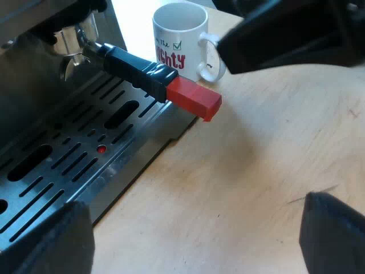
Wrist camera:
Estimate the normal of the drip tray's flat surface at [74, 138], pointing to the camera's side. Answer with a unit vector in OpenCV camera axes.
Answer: [-0.02, -0.66, -0.75]
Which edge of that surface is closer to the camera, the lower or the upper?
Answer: The lower edge.
